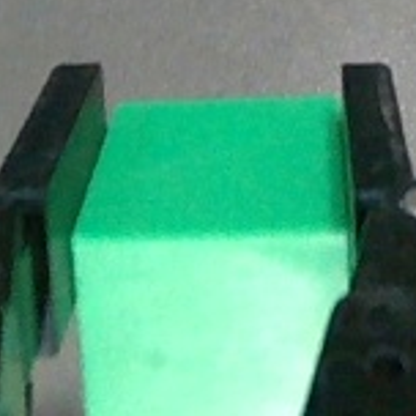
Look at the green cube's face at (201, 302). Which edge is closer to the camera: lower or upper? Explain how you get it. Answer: Normal (right, down, forward): x=-0.07, y=0.55, z=-0.83
Result: The upper edge
